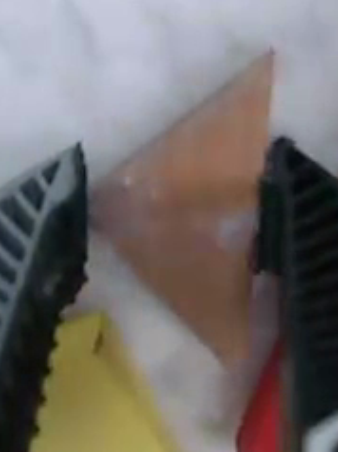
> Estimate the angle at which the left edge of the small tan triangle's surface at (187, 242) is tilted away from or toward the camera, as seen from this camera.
1 deg toward
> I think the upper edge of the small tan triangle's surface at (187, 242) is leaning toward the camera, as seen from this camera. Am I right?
yes
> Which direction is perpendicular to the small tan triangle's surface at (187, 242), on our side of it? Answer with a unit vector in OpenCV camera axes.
x=0.00, y=0.50, z=-0.87
